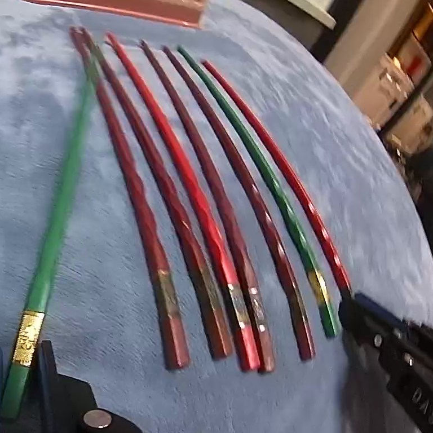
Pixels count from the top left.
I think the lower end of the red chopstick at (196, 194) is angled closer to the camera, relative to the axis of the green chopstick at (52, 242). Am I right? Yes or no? no
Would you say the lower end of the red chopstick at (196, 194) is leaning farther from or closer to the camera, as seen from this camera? closer
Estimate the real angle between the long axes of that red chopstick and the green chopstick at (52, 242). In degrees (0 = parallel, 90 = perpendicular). 23 deg
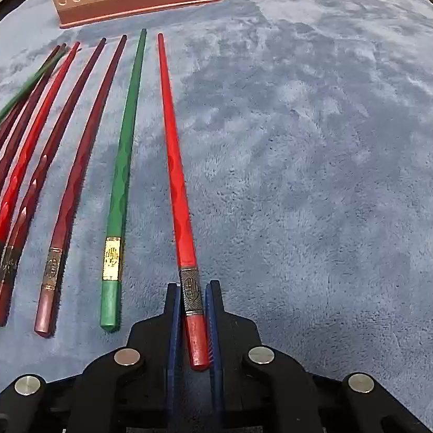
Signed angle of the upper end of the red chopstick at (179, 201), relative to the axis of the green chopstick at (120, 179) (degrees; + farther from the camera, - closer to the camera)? 1
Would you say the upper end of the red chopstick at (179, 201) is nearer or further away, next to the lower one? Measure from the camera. further away
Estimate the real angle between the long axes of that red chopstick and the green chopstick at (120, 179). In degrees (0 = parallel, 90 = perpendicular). 5 deg
